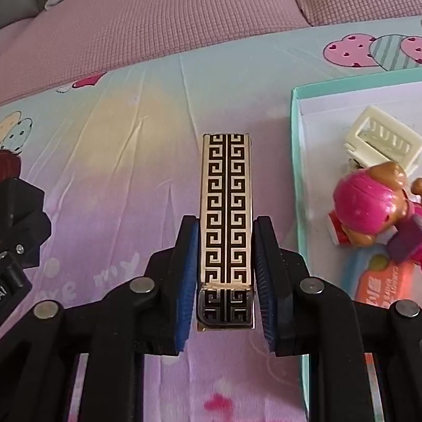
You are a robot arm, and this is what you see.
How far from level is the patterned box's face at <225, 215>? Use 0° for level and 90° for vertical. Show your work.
Normal (right, down, forward): [-0.07, -0.39, -0.92]
Up: [-0.30, -0.43, -0.85]
Result: 14°
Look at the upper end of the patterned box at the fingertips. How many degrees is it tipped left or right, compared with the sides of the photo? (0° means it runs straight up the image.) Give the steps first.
Ends: upper <227, 133>; lower <224, 330>
Result: 1° right
